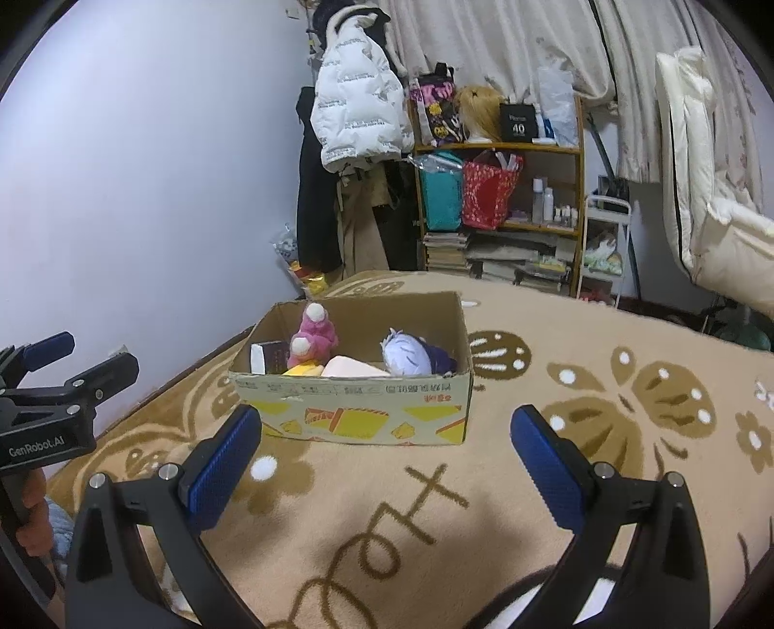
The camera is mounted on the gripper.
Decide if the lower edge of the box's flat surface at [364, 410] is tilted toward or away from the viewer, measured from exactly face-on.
away
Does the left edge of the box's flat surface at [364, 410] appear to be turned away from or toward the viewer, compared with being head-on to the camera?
away
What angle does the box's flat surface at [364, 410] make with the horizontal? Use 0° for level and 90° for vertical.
87 degrees
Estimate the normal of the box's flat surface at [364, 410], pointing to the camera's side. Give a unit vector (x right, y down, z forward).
[-0.09, 0.56, -0.82]
